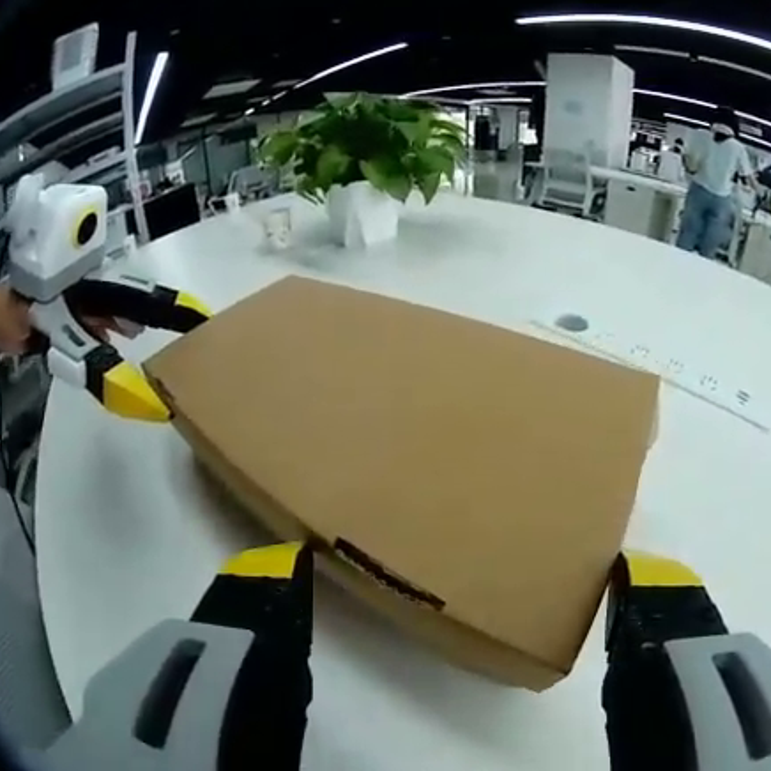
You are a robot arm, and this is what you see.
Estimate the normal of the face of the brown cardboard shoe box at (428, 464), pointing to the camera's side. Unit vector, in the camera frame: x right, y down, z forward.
[-0.14, -0.78, -0.62]
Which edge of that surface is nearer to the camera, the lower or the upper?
the lower edge
